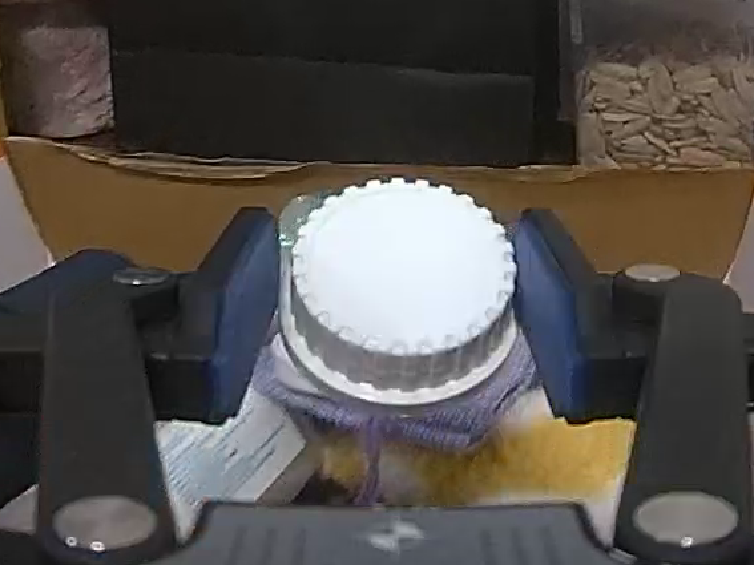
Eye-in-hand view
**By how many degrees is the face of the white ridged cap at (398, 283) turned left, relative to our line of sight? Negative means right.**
-1

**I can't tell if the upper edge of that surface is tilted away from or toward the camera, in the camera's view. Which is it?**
Away

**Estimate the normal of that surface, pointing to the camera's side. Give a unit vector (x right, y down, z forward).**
(0.00, -0.67, -0.74)

